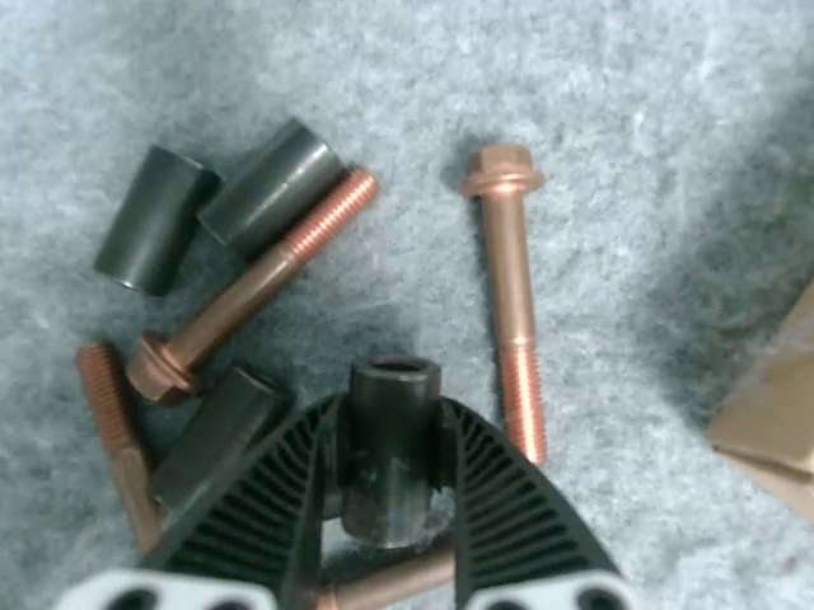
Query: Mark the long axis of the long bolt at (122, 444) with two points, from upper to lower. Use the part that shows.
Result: (91, 343) and (153, 548)
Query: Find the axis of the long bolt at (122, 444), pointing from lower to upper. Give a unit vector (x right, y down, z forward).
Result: [-0.38, -0.90, 0.20]
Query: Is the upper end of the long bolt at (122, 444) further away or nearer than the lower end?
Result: Further away.
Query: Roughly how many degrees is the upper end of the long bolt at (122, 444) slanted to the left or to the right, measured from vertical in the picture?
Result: To the left by 17 deg.
